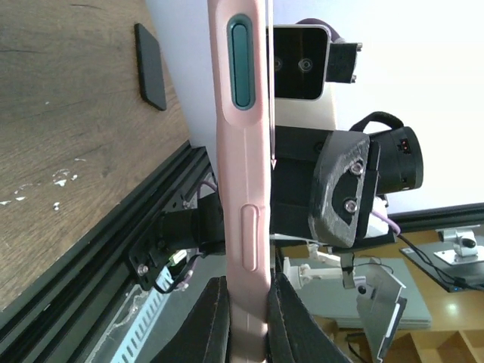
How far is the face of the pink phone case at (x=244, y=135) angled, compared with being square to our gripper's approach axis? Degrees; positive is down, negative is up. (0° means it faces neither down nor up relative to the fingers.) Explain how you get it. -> Normal (right, down, forward): (-0.05, 0.21, -0.98)
Fingers: (0.01, -0.41, 0.91)
Result: -12
